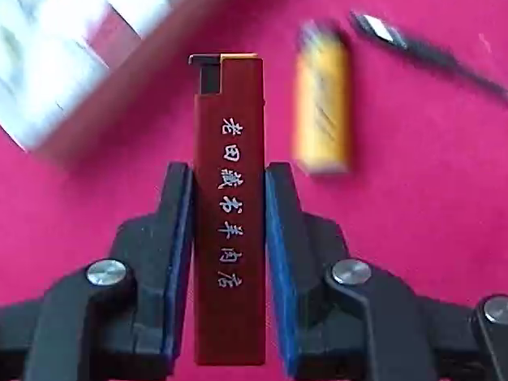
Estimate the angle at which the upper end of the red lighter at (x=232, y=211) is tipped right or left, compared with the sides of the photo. 1 deg right
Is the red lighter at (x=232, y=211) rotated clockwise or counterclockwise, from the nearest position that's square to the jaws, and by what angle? 2 deg clockwise
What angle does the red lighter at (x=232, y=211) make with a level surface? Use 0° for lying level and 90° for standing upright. 9 deg
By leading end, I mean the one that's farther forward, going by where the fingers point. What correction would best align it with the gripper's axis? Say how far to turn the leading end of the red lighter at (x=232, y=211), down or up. turn it 53 deg down
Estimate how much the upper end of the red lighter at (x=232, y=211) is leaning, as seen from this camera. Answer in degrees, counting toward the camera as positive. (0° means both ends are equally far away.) -4
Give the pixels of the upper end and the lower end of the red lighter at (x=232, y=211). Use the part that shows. (x=235, y=53) and (x=228, y=367)
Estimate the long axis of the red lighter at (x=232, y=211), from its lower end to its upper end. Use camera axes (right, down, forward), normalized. [0.01, -0.99, 0.10]
